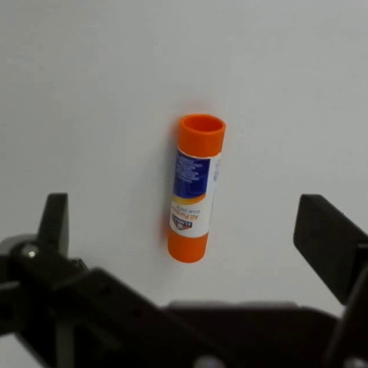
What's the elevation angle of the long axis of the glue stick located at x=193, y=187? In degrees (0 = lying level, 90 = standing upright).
2°

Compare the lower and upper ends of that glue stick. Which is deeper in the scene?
lower

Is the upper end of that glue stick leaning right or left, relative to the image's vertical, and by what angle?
7° right

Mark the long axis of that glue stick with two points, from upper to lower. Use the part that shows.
x=202, y=113 and x=184, y=262

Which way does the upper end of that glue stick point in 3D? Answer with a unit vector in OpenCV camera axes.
x=0.10, y=-0.85, z=-0.51

